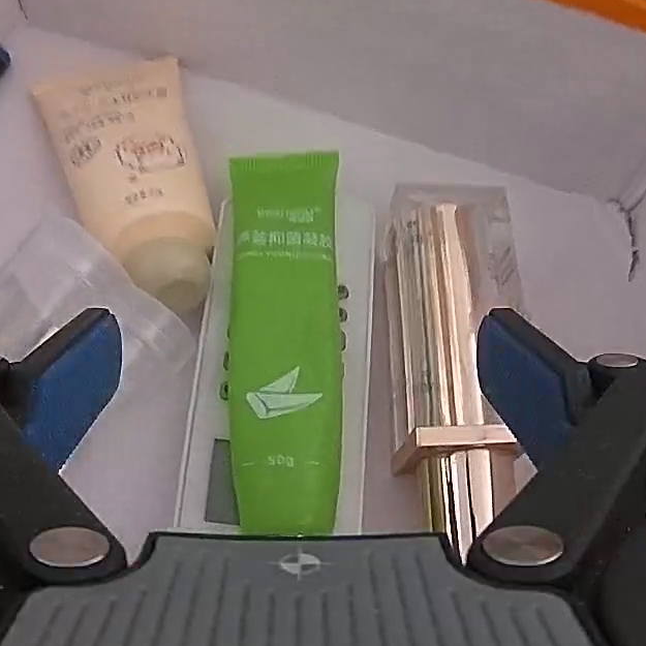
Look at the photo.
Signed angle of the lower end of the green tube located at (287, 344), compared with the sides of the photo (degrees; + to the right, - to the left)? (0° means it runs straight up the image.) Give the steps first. Ends: lower (285, 534); upper (289, 152)
Result: -1
